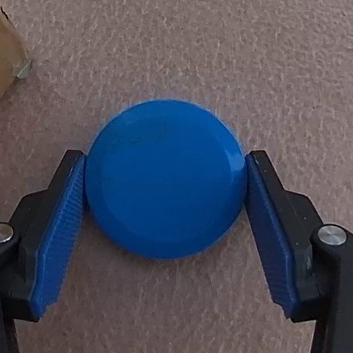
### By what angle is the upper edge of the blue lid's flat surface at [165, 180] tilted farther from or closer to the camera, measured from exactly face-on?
2 degrees farther from the camera

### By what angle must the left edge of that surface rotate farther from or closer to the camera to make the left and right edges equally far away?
turn it 2 degrees closer to the camera

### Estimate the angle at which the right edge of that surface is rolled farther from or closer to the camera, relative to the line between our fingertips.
2 degrees closer to the camera

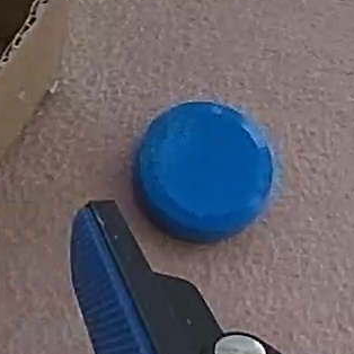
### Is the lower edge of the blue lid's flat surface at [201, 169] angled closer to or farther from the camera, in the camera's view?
closer to the camera

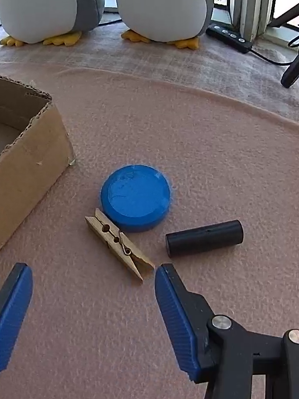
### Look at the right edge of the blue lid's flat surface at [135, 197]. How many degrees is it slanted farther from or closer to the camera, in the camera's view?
3 degrees closer to the camera

